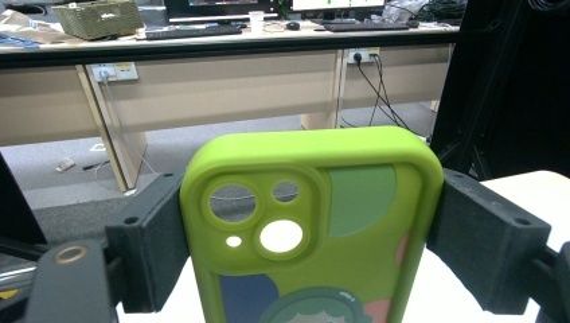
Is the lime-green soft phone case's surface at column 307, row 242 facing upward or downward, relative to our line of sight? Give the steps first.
Normal (right, down, forward): (0.09, 0.38, -0.92)
Result: down
